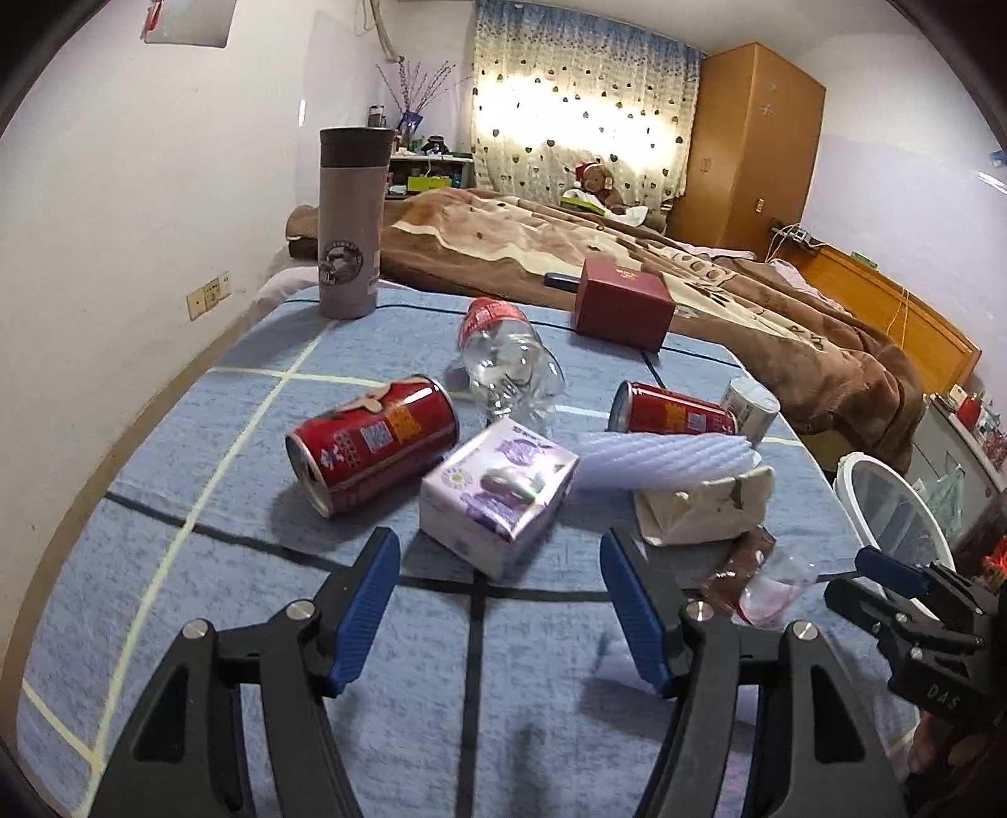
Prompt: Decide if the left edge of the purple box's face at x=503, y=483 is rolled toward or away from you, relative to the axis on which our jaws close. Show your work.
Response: Normal (right, down, forward): x=0.19, y=-0.78, z=-0.59
Line between the fingertips: x=1.00, y=0.01, z=0.03
Result: Toward me

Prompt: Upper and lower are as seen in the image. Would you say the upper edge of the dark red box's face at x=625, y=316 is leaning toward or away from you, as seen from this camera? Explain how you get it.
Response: Normal (right, down, forward): x=-0.15, y=0.54, z=-0.83
Result: Toward me

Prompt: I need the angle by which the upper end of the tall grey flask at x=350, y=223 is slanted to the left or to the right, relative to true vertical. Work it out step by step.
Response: Ends: upper x=362, y=127; lower x=346, y=321
Axis, lower to upper (right, down, forward): x=0.20, y=-0.80, z=-0.57
Up: x=0.14, y=-0.79, z=-0.59
Result: 4 deg to the right

